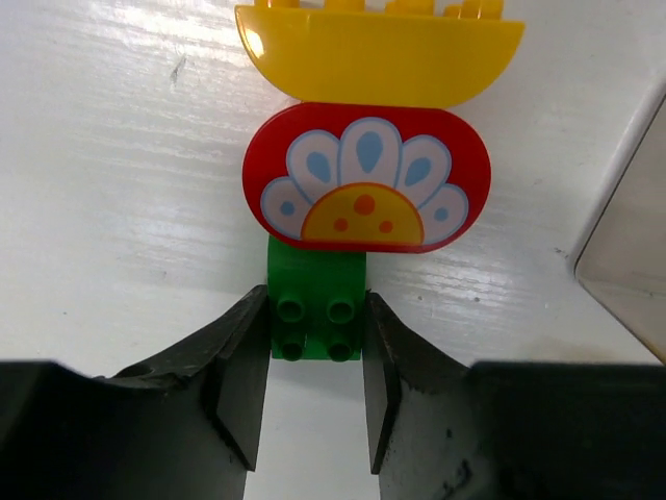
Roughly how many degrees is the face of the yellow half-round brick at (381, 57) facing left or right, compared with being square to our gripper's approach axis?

2° right

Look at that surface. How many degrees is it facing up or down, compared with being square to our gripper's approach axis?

25° up

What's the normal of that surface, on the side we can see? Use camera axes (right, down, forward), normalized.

(0.02, 0.42, -0.91)

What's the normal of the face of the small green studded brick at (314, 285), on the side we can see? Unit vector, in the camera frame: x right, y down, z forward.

(-0.07, 0.30, -0.95)

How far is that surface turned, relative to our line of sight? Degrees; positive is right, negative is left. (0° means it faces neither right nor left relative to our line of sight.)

-7

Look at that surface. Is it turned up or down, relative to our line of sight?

down

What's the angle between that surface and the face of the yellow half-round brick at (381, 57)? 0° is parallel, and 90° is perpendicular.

9°

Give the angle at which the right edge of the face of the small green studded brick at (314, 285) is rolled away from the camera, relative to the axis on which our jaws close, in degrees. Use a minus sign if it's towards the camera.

-4

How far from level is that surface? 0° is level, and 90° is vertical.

9°

